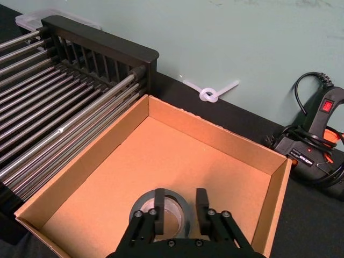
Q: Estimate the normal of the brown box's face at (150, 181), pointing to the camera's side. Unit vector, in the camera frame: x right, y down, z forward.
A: x=0.05, y=-0.67, z=-0.74
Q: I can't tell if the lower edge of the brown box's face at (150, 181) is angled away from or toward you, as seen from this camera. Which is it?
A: toward
